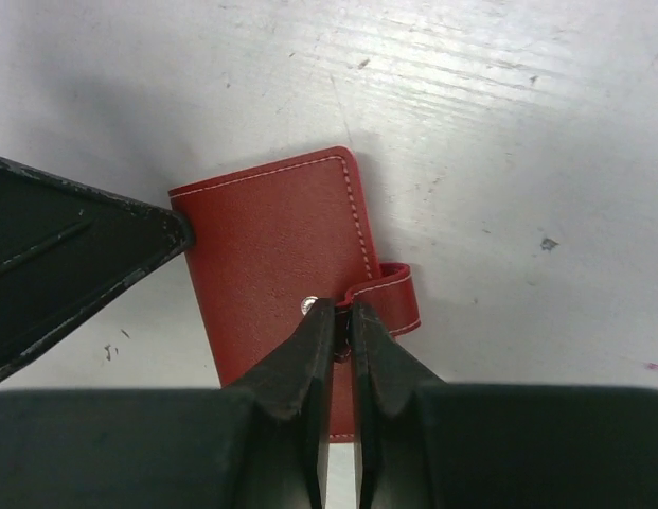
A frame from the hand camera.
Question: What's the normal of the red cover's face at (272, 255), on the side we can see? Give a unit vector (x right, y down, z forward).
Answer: x=-0.31, y=0.28, z=-0.91

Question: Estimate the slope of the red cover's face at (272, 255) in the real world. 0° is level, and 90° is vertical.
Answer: 3 deg

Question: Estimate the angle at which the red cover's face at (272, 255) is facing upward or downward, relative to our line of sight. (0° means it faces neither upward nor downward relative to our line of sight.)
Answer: 18 deg down

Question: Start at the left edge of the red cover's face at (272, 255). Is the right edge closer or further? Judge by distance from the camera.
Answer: closer

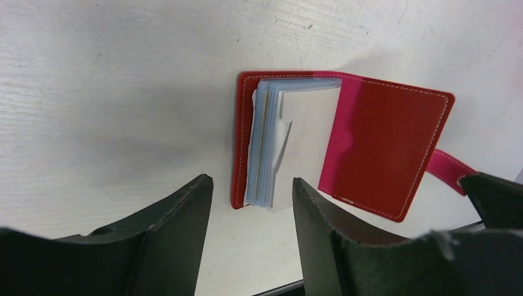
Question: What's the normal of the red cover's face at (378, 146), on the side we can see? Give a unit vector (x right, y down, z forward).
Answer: x=-0.45, y=0.24, z=-0.86

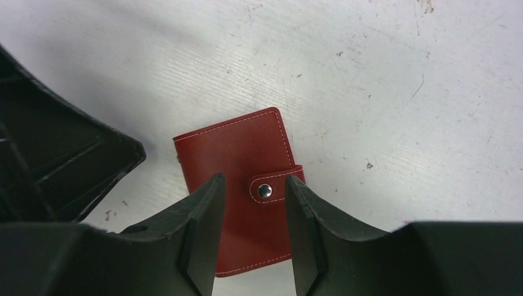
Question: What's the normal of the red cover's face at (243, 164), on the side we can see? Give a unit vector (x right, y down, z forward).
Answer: x=0.02, y=0.07, z=-1.00

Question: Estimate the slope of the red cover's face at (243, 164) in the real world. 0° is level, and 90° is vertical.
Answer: 1 deg

